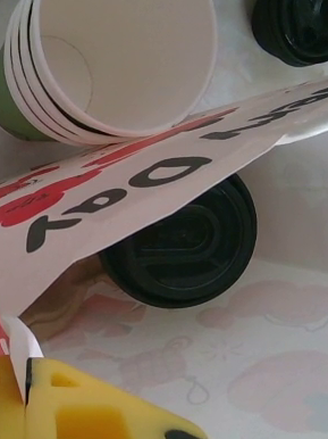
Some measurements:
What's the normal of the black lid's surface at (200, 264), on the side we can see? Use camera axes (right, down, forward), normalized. [0.26, -0.19, -0.94]
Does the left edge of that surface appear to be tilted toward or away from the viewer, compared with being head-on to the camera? toward
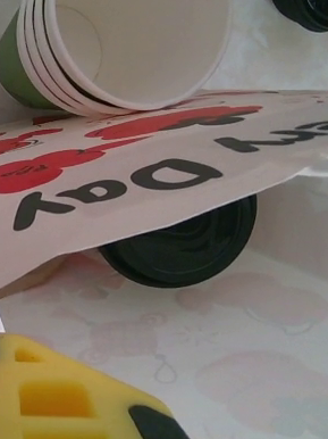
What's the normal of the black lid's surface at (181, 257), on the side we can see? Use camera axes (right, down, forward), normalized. [0.45, -0.15, -0.88]
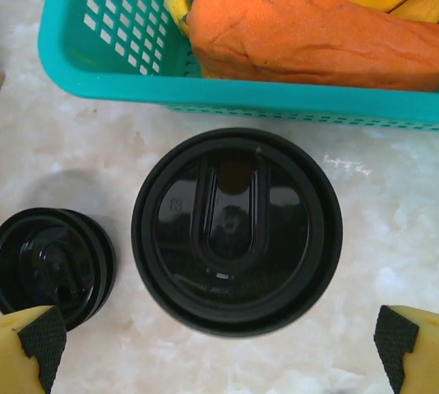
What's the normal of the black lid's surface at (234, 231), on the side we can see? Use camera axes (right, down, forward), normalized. [-0.17, -0.14, -0.98]
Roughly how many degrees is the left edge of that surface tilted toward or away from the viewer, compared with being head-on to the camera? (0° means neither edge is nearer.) 7° away
